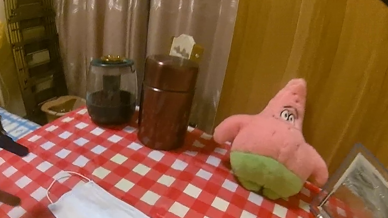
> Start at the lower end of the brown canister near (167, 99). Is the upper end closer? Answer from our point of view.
yes
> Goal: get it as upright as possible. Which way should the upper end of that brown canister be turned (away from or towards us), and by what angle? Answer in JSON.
{"turn": "towards", "degrees": 6}
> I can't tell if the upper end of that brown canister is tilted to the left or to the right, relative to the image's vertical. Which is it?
right
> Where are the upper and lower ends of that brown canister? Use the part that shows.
(174, 49) and (159, 150)
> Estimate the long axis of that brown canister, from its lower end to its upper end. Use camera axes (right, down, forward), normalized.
x=0.20, y=-0.94, z=-0.26
